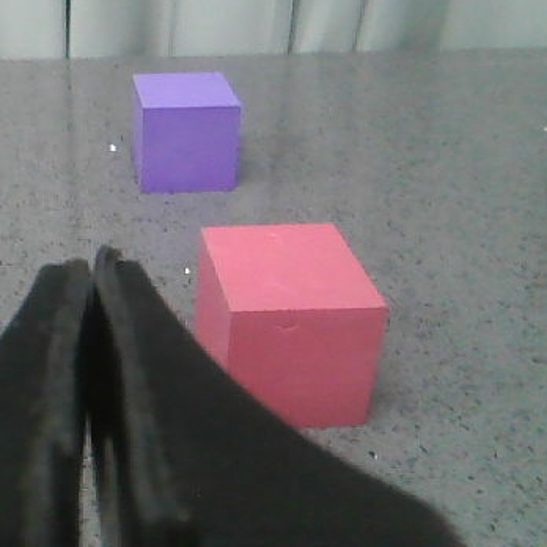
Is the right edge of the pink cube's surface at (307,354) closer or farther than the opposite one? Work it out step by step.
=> Normal (right, down, forward): [0.22, 0.57, -0.79]
Result: farther
